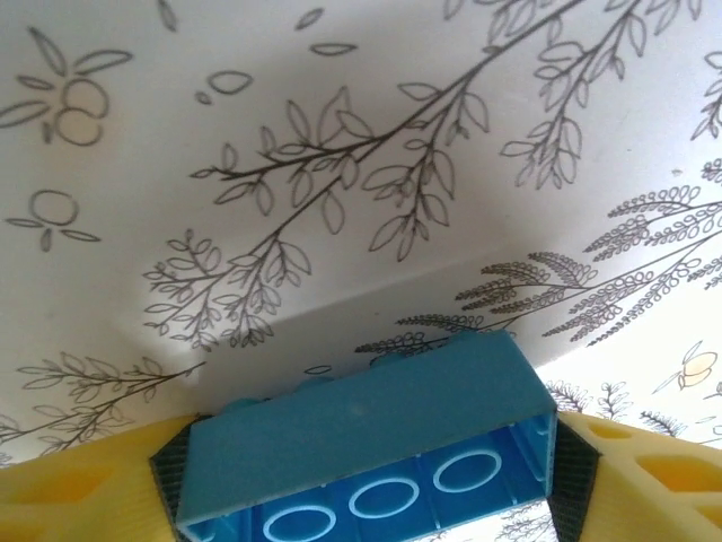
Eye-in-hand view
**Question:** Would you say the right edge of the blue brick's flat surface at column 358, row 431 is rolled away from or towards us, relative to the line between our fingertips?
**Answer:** Towards

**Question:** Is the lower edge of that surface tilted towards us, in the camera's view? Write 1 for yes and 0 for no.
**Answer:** 1

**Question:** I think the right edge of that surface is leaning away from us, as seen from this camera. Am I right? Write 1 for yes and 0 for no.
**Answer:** 0

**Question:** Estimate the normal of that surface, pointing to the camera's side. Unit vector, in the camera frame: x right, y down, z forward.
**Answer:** (-0.17, -0.71, -0.69)

